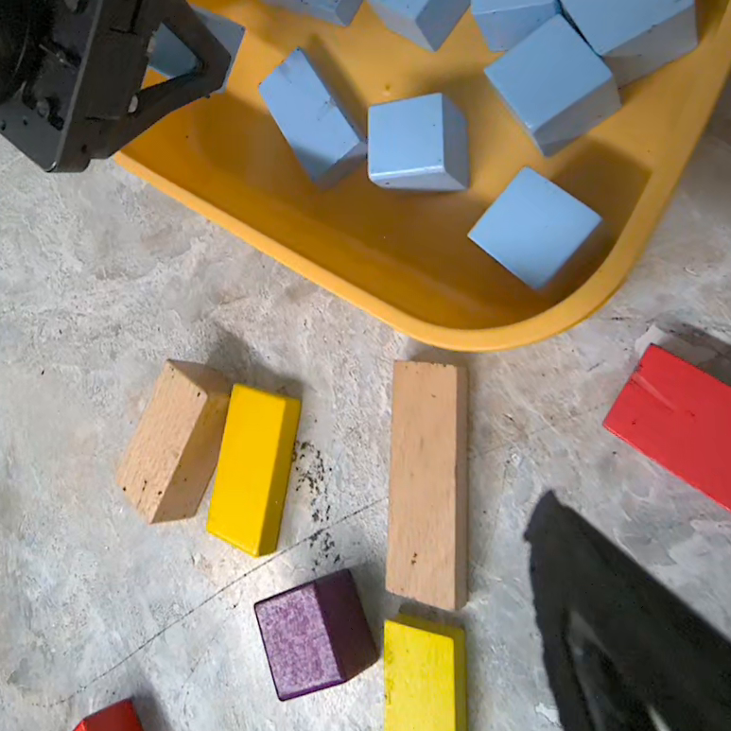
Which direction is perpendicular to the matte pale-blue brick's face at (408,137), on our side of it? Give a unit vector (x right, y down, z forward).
(-0.34, 0.04, -0.94)
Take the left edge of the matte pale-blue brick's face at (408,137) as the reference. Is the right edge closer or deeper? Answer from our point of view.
closer
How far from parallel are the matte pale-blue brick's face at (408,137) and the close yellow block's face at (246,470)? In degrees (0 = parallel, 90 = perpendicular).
6 deg
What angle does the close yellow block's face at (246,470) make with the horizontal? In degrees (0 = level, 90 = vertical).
4 deg
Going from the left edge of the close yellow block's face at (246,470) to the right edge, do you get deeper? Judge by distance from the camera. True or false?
false
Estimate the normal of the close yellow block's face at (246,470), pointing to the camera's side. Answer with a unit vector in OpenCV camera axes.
(-0.30, -0.06, -0.95)
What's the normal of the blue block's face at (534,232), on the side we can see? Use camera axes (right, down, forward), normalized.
(-0.35, 0.01, -0.94)
